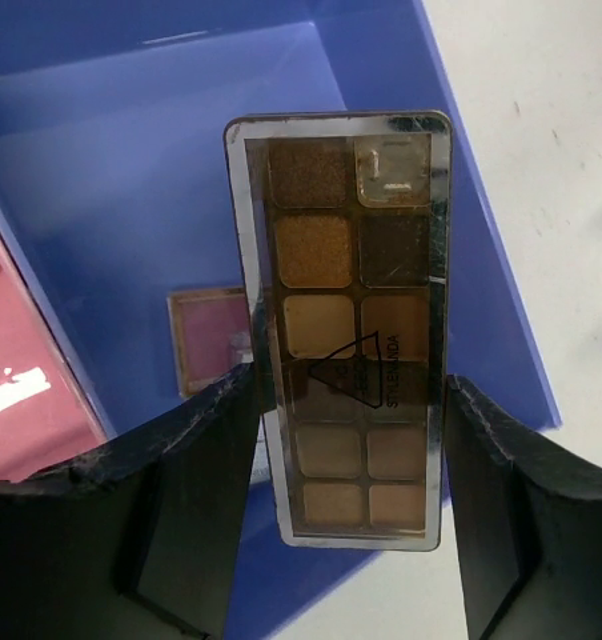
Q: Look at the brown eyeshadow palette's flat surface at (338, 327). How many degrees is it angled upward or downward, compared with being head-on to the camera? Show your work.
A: Normal (right, down, forward): (-0.18, 0.40, -0.90)
Result: Down by 24 degrees
